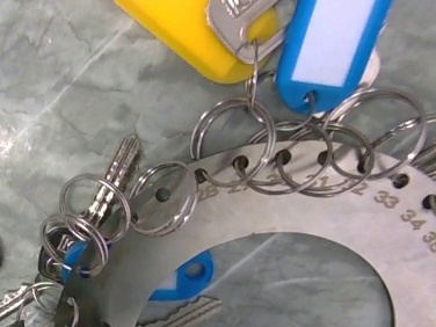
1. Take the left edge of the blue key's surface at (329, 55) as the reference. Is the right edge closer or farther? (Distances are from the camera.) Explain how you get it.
Normal (right, down, forward): (0.27, 0.29, -0.92)
Result: farther
